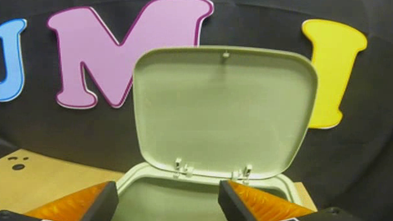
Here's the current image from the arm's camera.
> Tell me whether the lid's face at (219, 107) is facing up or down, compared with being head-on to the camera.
down
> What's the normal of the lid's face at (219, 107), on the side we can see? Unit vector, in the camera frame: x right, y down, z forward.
x=-0.12, y=0.38, z=-0.92
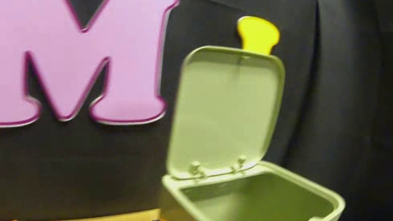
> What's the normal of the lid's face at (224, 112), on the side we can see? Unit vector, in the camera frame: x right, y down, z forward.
x=0.57, y=0.27, z=-0.78
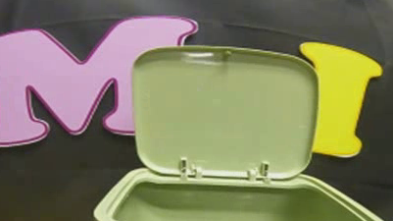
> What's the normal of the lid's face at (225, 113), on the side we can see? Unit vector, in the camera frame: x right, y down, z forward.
x=0.05, y=0.16, z=-0.99
